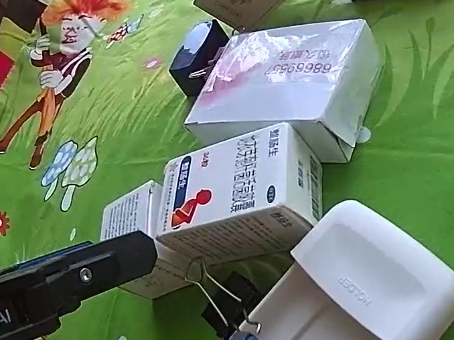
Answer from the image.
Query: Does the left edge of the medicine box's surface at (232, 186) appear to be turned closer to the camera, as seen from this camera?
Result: nope
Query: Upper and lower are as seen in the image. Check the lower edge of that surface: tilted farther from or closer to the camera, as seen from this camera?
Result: closer
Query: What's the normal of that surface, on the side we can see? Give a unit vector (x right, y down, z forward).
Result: (-0.55, -0.48, -0.68)
